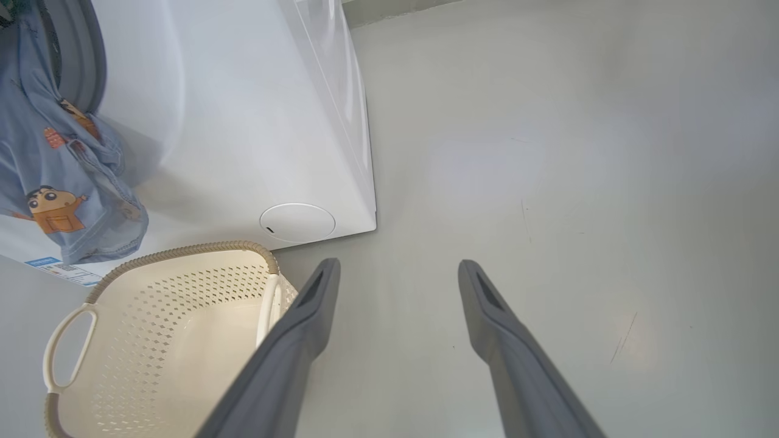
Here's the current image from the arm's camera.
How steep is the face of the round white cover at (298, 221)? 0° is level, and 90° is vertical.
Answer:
89 deg
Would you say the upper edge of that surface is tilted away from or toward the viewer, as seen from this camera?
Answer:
toward
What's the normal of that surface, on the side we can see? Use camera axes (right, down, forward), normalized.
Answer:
[0.12, 0.84, -0.53]
